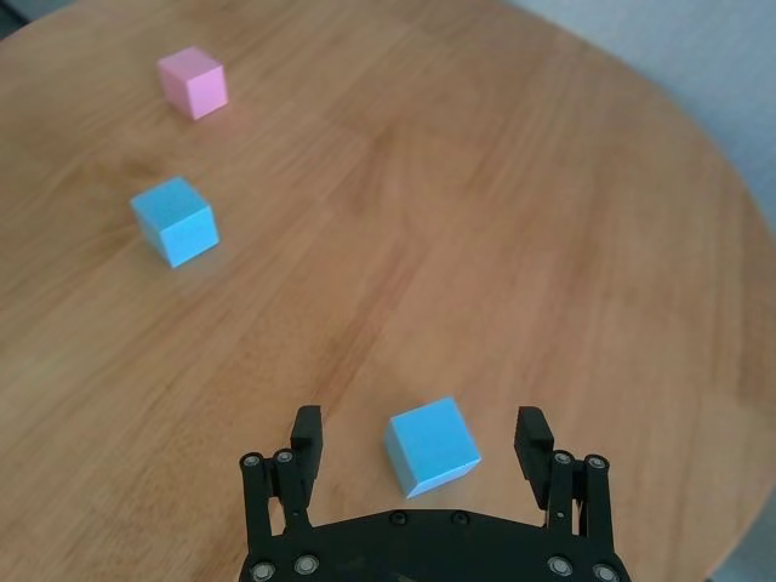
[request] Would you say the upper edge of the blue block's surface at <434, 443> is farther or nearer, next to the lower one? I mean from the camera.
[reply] farther
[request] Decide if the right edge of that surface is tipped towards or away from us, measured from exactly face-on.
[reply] away
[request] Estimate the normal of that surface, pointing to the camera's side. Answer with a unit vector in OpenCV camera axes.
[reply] (0.13, -0.56, -0.82)
